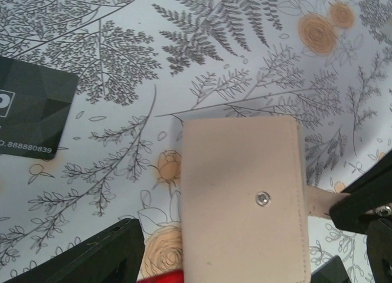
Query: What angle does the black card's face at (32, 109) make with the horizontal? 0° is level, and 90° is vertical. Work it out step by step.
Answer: Normal (right, down, forward): (0.15, -0.17, -0.97)
Up: (0.15, -0.18, -0.97)
Result: 1°
